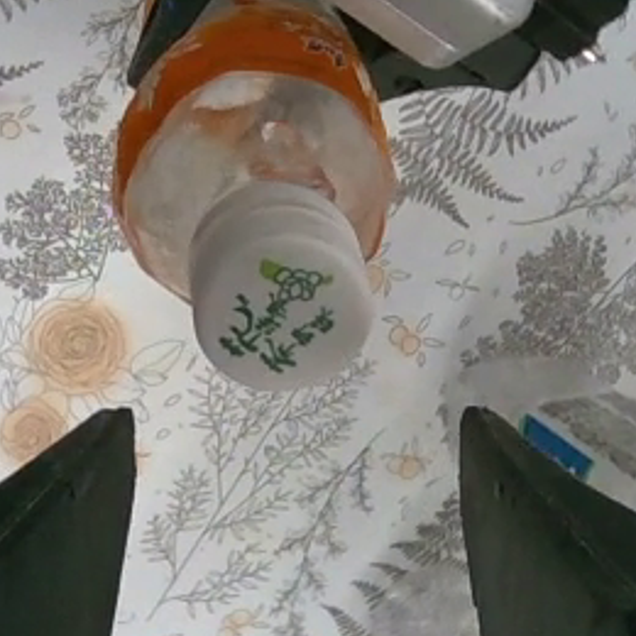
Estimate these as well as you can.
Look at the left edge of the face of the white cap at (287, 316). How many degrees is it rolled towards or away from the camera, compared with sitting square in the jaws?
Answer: 4° towards the camera
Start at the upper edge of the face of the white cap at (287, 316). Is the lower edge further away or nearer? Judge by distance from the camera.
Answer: Further away
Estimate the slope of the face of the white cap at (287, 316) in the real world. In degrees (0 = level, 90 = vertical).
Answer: 20°
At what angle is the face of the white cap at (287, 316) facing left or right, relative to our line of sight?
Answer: 3° right
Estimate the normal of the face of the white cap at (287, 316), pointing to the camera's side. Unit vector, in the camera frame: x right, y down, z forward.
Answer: (0.08, 0.54, -0.84)
